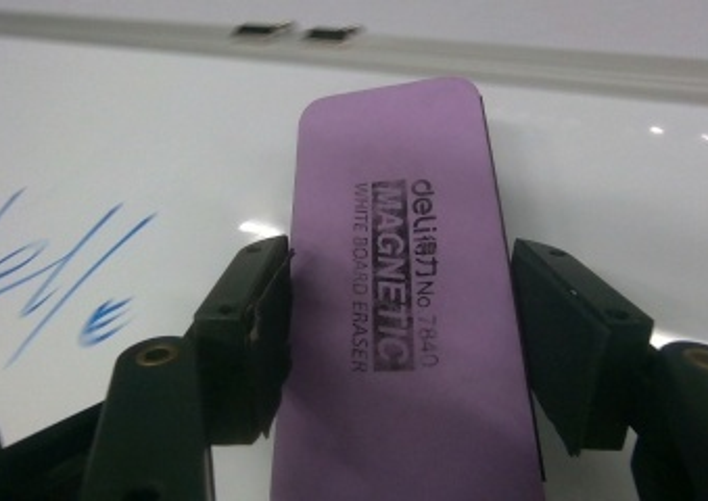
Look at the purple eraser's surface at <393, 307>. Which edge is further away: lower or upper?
the upper edge
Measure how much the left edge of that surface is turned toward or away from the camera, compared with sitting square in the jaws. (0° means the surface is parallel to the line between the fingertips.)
away from the camera by 12°
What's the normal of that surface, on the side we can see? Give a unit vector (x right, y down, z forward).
[-0.19, -0.39, -0.90]
